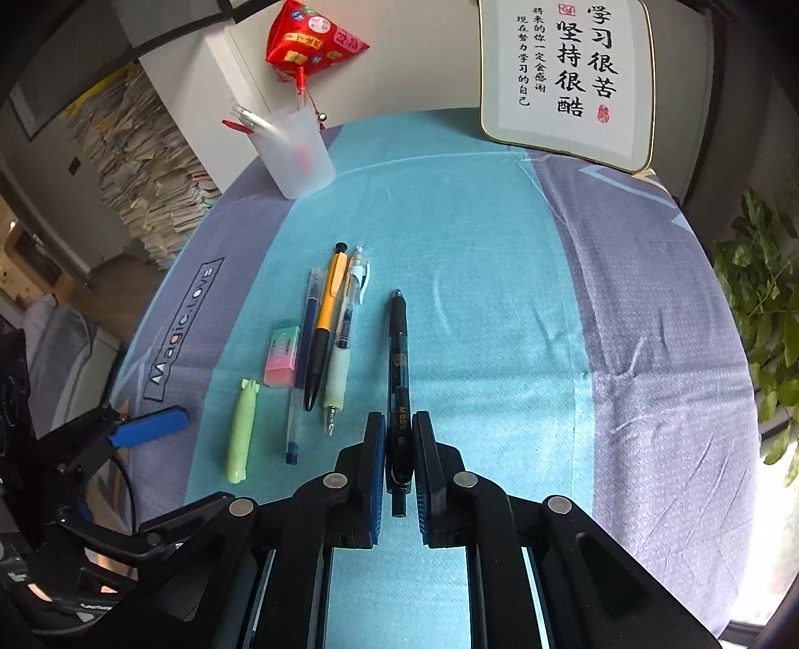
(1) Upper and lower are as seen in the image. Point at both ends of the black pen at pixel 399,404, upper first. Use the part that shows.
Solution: 397,290 and 400,517
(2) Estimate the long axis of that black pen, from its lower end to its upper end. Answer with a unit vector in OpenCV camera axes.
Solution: (-0.01, -0.62, 0.79)
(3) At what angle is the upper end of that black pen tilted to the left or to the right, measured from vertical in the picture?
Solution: 1 degree left
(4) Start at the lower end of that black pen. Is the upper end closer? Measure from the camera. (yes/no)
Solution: no
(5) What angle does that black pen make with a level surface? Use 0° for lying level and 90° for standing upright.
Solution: 19 degrees
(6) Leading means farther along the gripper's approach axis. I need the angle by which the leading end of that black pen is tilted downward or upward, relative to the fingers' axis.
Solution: 26 degrees up
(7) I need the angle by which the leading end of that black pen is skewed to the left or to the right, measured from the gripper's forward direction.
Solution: 0 degrees
